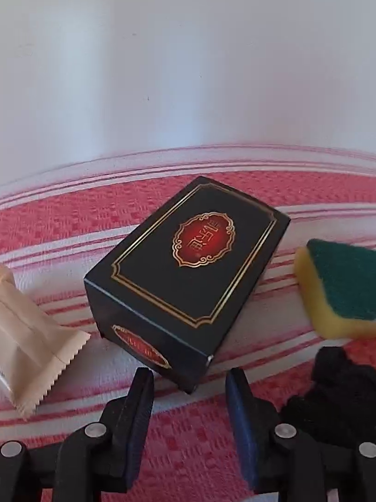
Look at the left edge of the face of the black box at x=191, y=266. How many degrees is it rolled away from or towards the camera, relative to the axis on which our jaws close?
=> towards the camera by 3°
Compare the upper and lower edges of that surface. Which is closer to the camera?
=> the lower edge
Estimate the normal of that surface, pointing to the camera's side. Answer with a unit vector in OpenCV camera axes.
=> x=0.07, y=-0.64, z=-0.76
